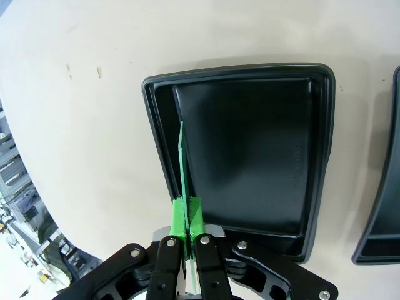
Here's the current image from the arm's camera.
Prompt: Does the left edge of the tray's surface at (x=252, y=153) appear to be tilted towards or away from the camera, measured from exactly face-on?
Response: away

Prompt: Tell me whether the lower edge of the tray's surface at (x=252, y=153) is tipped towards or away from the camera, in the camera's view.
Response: away

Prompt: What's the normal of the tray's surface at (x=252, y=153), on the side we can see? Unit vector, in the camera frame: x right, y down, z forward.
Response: [-0.38, 0.46, -0.80]

